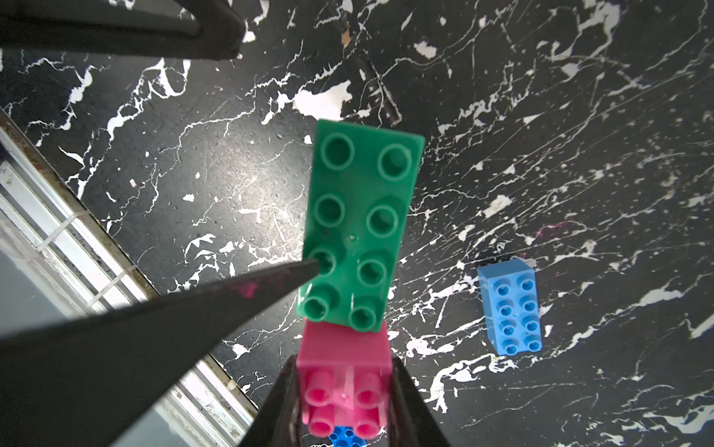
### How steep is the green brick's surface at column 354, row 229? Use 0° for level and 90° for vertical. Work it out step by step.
Normal (right, down, forward): x=-0.05, y=0.27, z=-0.96
Up: x=-0.05, y=0.27, z=-0.96
Result: 0°

